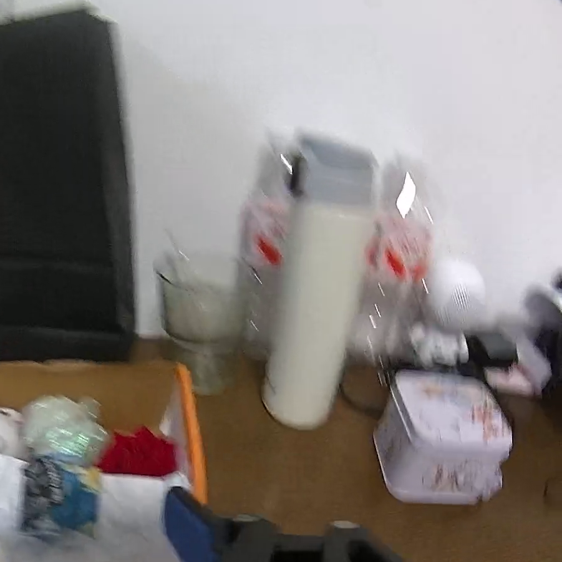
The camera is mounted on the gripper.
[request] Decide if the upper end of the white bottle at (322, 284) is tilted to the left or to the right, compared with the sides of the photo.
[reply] Right.
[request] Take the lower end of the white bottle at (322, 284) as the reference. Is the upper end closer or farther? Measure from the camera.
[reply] Closer.
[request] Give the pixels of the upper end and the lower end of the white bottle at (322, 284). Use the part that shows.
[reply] (335, 140) and (292, 426)
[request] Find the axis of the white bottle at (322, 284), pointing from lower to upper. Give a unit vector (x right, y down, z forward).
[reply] [0.12, -0.91, -0.40]
